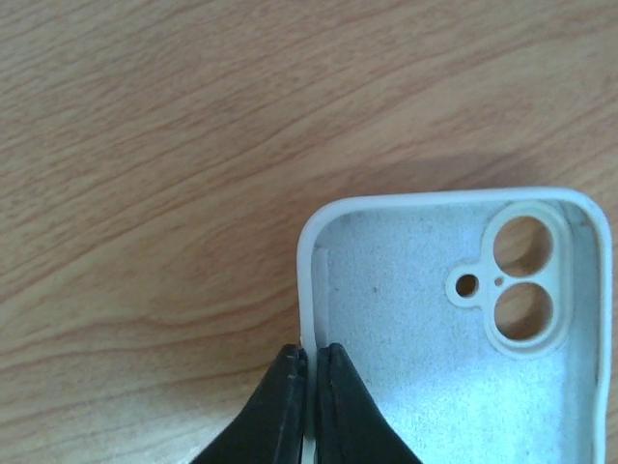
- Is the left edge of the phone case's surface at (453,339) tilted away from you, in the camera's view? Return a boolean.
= False
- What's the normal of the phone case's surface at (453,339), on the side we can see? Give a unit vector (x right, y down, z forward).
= (0.11, 0.07, -0.99)
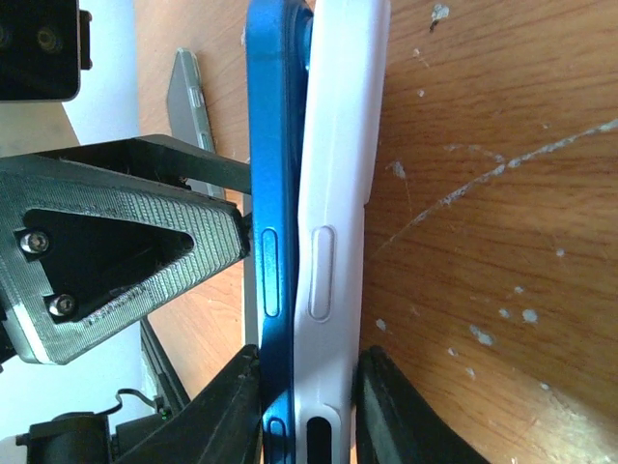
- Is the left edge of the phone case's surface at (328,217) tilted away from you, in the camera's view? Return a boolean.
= True
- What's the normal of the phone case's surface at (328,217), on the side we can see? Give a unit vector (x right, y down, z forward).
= (-0.21, 0.14, -0.97)
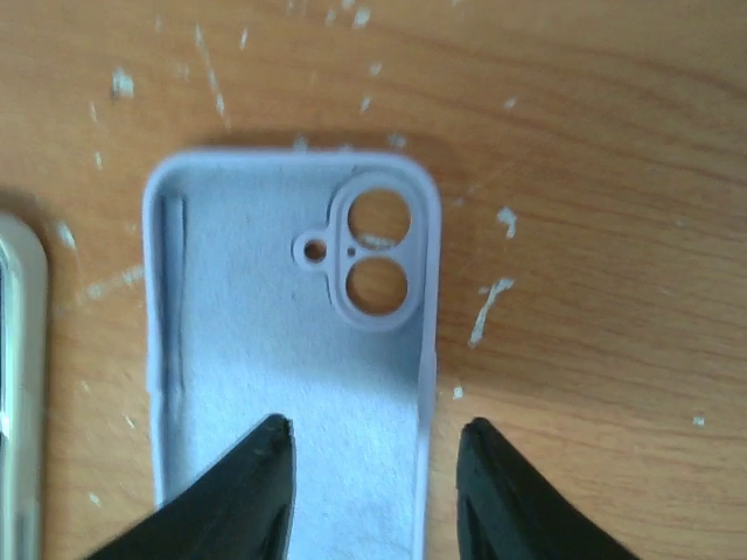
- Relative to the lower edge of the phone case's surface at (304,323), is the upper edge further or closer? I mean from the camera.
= Closer
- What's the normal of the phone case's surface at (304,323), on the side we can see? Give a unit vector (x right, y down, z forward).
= (-0.07, 0.15, -0.99)
